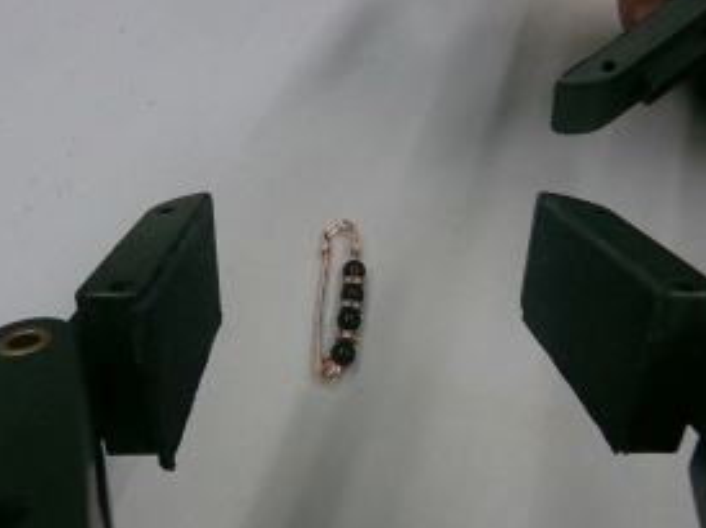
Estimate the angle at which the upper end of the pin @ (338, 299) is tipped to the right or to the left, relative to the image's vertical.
Right by 4 degrees.
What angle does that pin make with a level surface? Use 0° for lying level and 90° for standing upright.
2 degrees.
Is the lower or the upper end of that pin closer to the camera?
Lower.
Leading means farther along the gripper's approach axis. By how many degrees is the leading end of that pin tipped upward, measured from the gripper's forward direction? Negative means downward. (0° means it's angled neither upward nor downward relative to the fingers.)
39
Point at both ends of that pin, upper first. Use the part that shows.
(344, 220) and (333, 380)
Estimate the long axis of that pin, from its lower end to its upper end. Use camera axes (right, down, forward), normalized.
[0.05, -0.84, 0.55]
